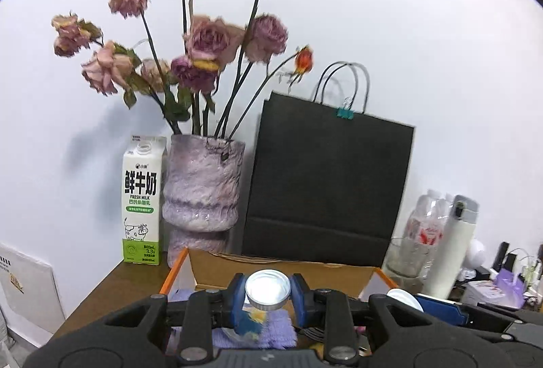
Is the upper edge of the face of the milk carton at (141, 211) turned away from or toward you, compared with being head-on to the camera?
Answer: Toward.
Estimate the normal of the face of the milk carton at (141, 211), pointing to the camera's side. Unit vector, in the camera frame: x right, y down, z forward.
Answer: [0.24, 0.17, -0.96]
